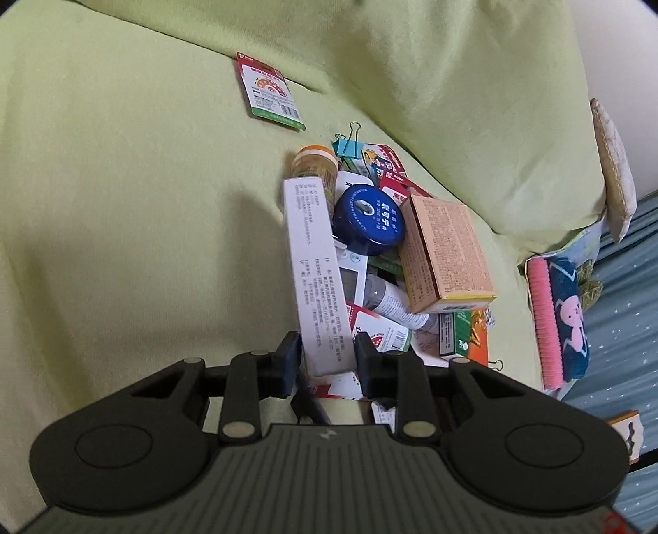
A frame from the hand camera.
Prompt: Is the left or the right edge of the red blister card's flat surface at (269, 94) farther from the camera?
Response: Right.

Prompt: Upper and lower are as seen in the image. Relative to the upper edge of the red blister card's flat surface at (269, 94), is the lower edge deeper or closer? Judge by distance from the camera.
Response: Closer.

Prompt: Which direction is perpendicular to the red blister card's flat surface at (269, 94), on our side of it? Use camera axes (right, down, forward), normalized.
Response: [0.71, -0.37, -0.59]

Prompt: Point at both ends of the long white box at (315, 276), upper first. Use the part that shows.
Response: (300, 176) and (332, 375)

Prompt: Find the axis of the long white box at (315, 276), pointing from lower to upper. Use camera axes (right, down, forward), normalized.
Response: [-0.16, -0.89, 0.42]

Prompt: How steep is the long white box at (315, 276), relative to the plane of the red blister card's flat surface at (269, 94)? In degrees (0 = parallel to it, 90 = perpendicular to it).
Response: 2°.

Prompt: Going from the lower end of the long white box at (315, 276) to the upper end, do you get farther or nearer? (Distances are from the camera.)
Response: Farther.

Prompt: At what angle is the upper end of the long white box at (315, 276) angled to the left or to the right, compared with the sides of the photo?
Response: 9° left.

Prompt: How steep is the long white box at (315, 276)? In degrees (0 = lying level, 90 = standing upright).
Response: 3°.

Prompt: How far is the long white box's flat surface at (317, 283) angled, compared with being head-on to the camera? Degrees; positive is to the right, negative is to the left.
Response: 4

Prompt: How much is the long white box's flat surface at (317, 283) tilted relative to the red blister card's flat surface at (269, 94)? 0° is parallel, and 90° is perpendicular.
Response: 40°.

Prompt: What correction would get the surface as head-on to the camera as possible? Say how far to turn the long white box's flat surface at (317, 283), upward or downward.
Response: Turn it 23° down.

